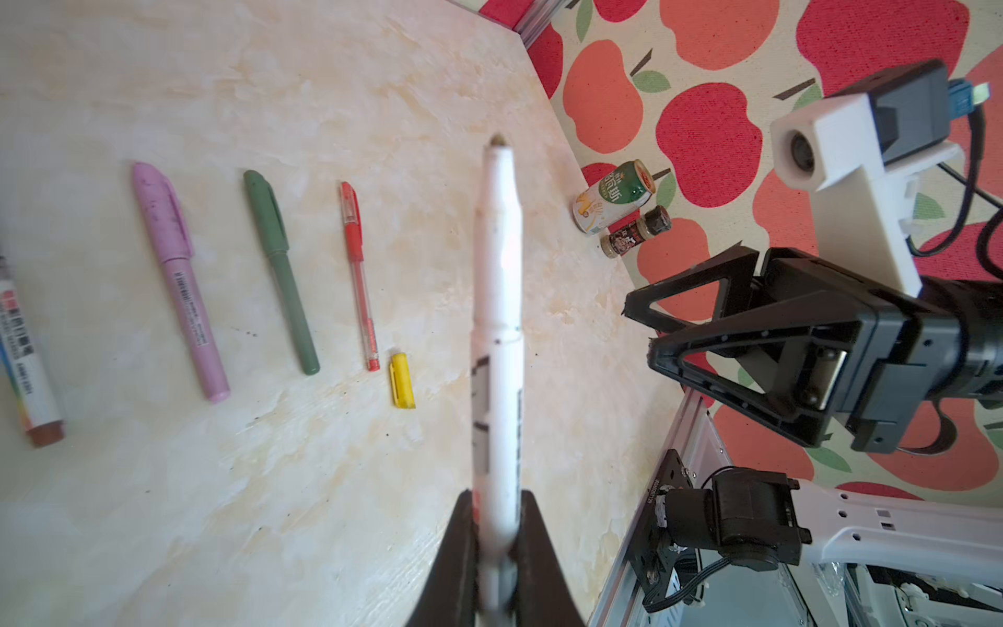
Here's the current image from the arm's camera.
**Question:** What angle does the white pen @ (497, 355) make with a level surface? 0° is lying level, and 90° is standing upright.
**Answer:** 30°

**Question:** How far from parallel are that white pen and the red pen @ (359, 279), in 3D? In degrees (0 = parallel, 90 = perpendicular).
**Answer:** 30°

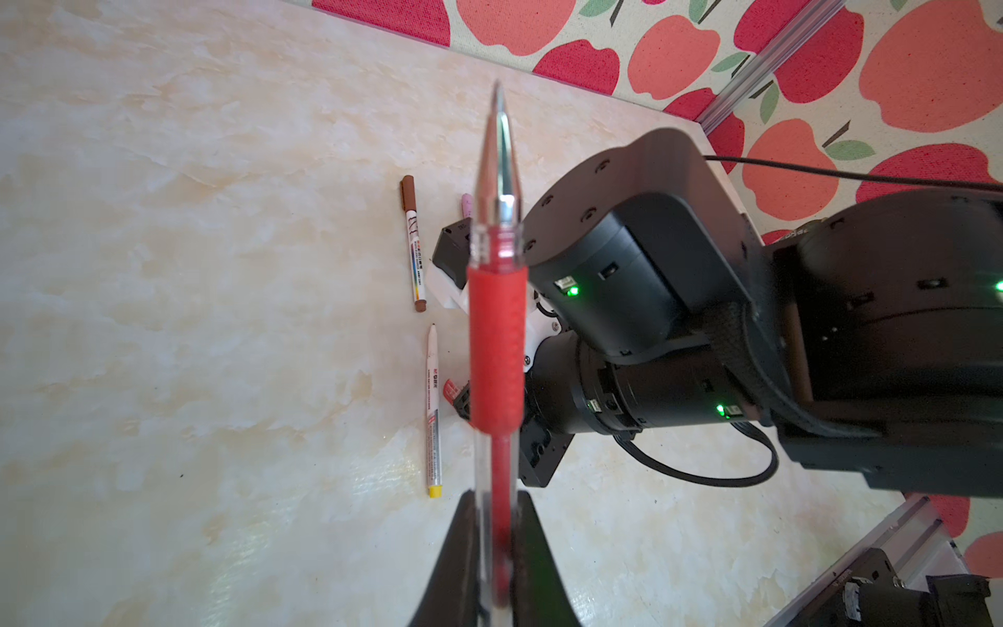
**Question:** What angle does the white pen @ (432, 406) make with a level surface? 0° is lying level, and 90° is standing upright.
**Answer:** 1°

